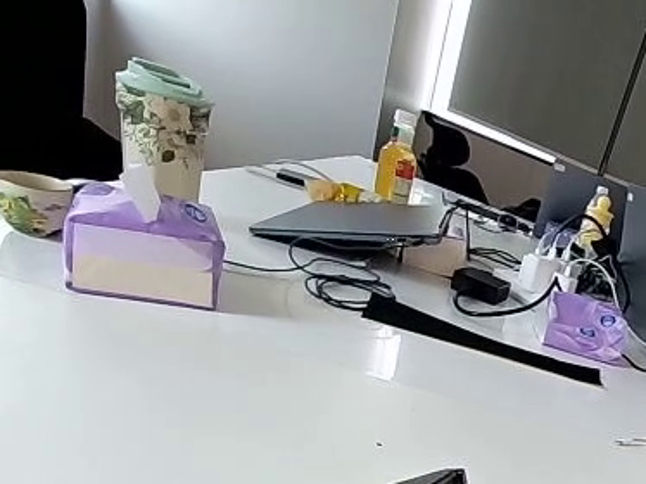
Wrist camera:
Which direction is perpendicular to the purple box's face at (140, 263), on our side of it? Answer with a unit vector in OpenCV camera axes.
x=0.15, y=0.14, z=-0.98
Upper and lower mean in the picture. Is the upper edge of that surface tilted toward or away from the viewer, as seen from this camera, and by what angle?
Toward by 11 degrees
